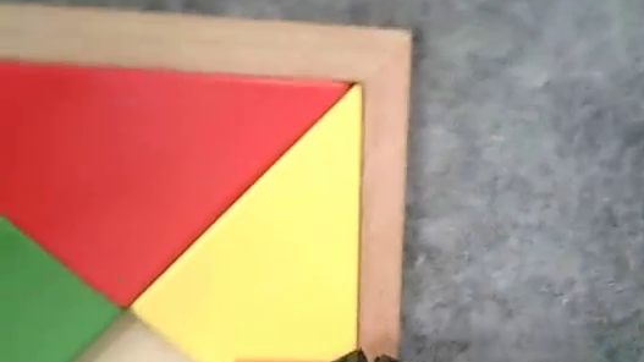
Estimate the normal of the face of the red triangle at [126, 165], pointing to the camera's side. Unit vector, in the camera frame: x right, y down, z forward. [-0.02, 0.09, -1.00]
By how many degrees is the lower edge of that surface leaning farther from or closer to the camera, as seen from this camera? Farther from the camera by 5 deg
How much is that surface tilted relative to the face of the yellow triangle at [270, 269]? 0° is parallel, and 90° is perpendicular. 1 deg
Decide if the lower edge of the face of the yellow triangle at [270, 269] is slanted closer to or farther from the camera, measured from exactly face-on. Farther from the camera
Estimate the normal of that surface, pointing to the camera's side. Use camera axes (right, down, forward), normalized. [-0.03, 0.11, -0.99]
